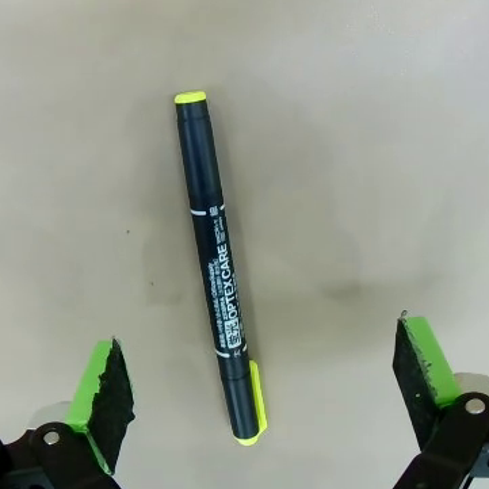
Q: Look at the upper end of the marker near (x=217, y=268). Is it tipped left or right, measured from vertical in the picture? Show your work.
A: Ends: upper (x=187, y=92); lower (x=250, y=444)
Result: Left
